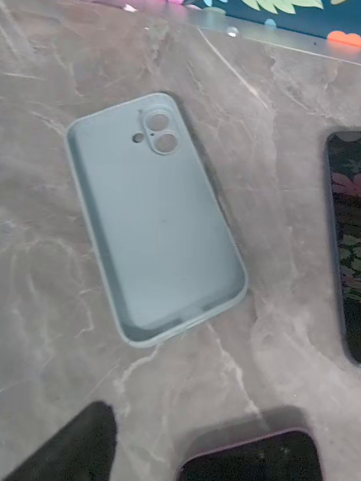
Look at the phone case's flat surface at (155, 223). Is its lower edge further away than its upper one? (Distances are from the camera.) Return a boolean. False
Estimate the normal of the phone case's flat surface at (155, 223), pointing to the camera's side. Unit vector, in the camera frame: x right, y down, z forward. x=-0.16, y=-0.37, z=-0.91
